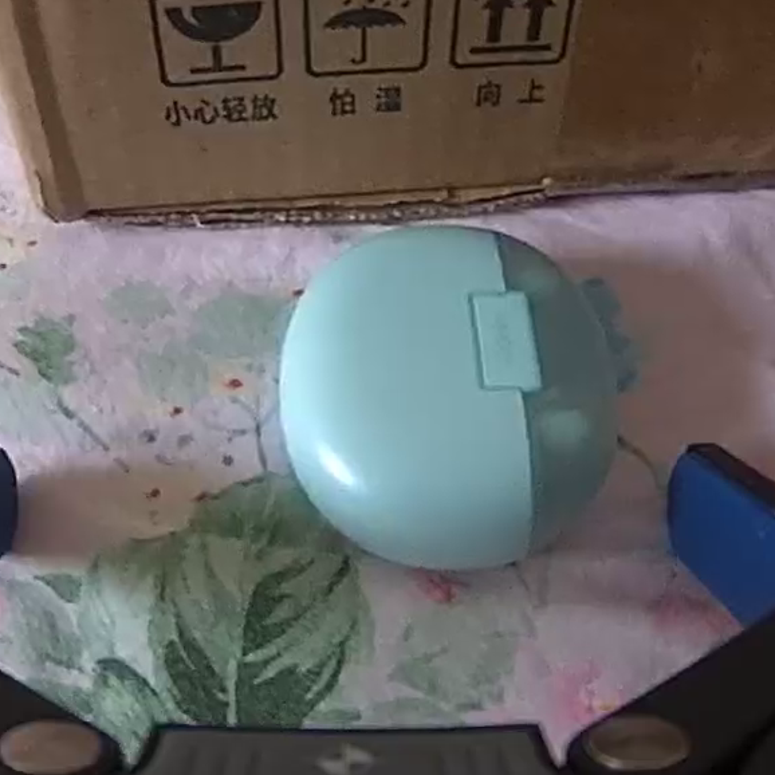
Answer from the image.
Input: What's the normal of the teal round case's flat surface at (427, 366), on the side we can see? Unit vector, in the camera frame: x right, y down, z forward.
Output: x=-0.11, y=-0.55, z=-0.83
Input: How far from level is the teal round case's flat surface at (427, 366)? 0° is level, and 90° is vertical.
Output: 9°
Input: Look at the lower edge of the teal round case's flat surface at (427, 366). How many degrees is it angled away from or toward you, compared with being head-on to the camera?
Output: toward by 35°
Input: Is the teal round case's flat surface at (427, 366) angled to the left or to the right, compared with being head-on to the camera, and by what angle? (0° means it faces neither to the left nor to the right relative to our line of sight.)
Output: left by 6°
